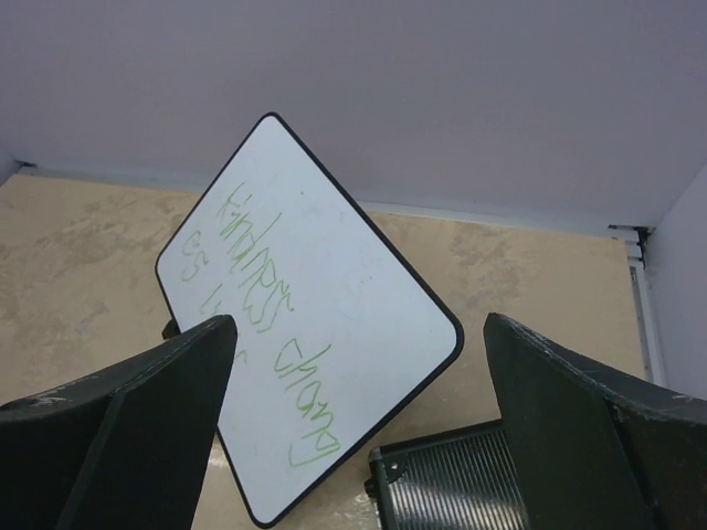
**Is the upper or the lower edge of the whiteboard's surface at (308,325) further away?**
upper

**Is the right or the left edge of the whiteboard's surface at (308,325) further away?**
left

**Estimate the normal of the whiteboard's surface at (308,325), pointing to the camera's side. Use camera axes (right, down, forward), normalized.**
[-0.57, -0.23, -0.79]

